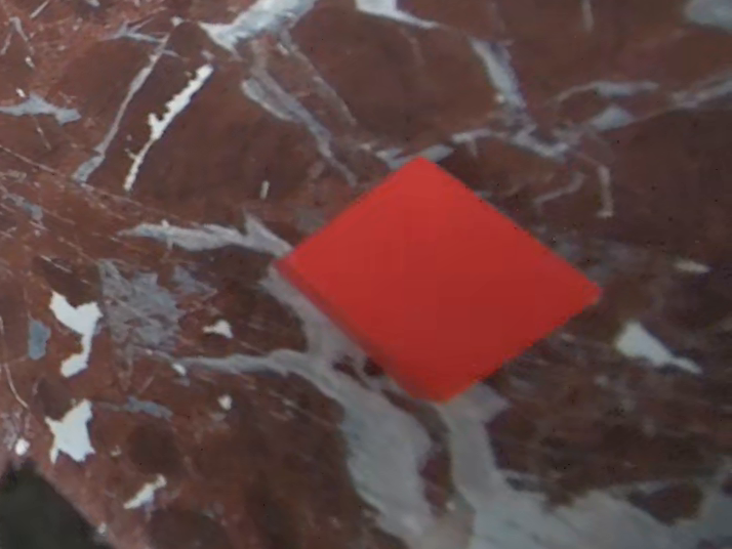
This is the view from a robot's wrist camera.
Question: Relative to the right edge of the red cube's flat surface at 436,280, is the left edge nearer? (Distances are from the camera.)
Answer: Yes.

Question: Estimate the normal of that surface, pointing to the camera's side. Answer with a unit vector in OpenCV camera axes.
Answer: x=0.24, y=-0.10, z=-0.97

